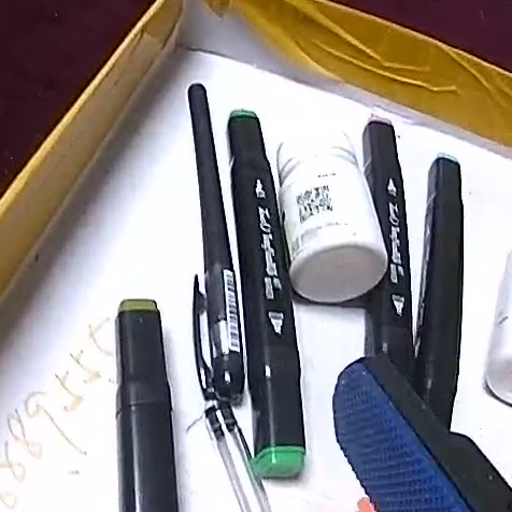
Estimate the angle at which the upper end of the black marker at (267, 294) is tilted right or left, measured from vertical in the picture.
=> left by 6 degrees
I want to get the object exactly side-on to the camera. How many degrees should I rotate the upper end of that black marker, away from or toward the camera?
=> turn it toward the camera by 35 degrees
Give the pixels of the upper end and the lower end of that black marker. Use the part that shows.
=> (243, 110) and (280, 478)
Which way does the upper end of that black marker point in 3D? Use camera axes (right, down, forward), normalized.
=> x=-0.09, y=-0.81, z=0.58
